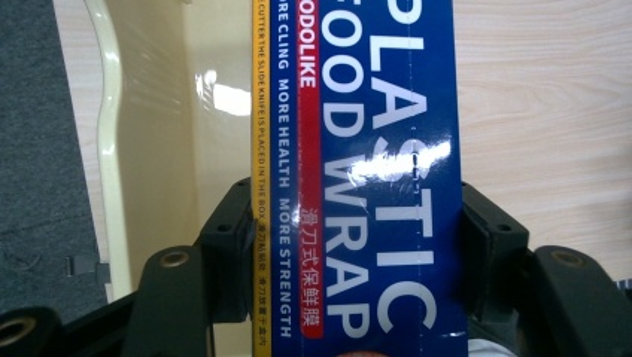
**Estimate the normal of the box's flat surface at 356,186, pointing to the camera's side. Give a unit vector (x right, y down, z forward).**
(0.06, -0.08, -0.99)

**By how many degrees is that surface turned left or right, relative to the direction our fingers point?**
4° right

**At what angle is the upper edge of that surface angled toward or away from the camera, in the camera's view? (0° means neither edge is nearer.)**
3° away

